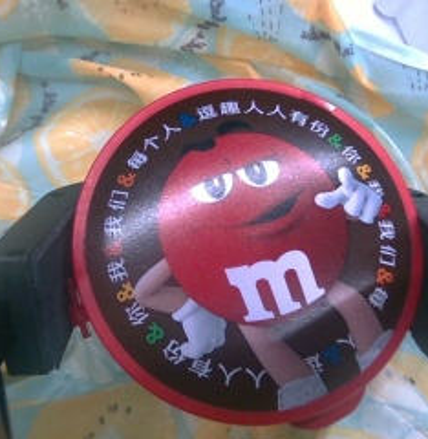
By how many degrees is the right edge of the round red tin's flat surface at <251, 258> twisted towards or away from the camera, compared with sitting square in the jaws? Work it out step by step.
Normal (right, down, forward): x=0.07, y=-0.24, z=-0.97
Line between the fingertips: x=1.00, y=0.00, z=0.02
Result: 3° away from the camera
